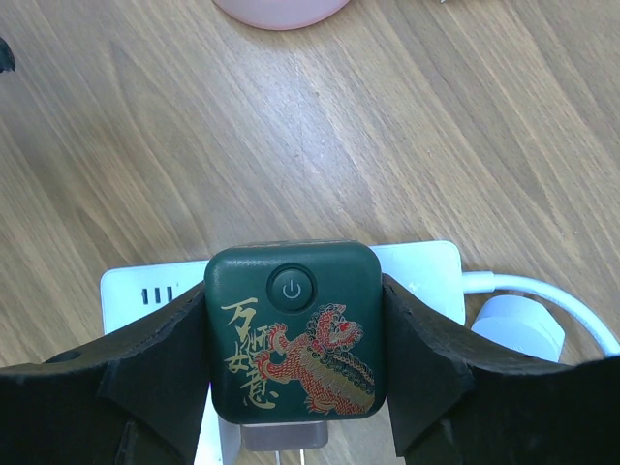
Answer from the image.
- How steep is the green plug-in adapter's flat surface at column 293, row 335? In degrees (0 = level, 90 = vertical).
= 5°.
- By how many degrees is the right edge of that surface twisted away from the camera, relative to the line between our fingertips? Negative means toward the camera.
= 2
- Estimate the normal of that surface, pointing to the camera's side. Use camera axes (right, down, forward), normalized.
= (0.02, 0.00, -1.00)
